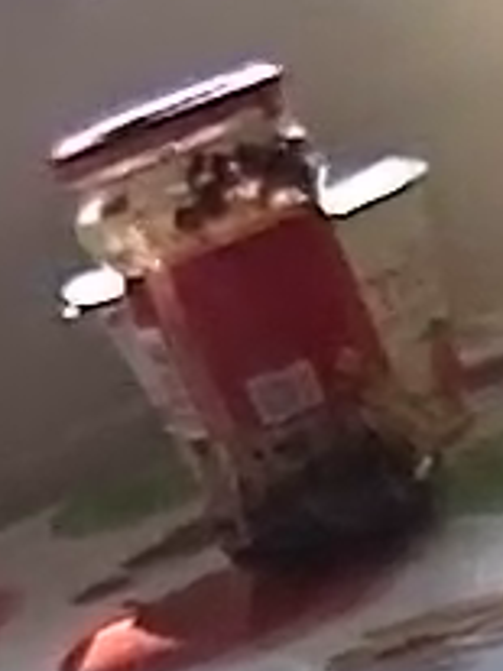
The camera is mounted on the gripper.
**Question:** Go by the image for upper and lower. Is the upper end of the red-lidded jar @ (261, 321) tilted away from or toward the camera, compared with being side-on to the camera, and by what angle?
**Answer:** Toward the camera by 9°.

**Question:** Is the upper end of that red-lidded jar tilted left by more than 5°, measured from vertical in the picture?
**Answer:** Yes.

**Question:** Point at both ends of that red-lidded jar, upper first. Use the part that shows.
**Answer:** (164, 94) and (356, 552)

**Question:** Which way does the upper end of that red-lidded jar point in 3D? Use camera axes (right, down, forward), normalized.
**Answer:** [-0.37, -0.91, -0.16]

